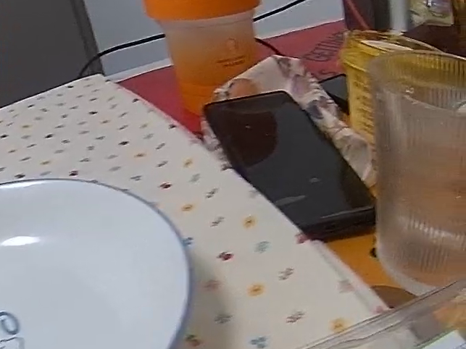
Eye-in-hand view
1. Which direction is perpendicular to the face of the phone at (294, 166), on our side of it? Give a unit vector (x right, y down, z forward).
(-0.04, -0.85, -0.52)
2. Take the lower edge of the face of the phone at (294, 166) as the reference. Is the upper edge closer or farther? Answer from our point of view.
Farther
